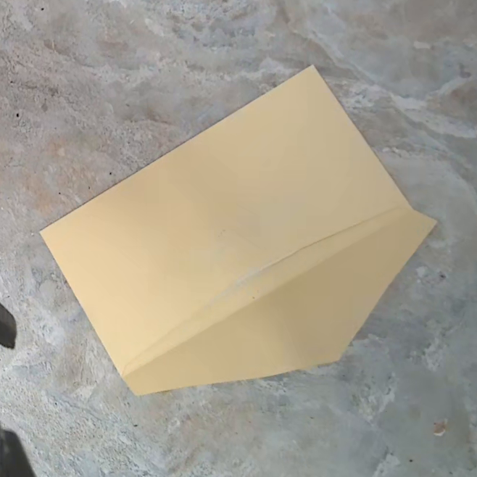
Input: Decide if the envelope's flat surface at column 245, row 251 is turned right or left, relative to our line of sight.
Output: Right.
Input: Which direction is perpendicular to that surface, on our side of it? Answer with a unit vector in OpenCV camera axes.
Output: (0.40, -0.02, -0.92)
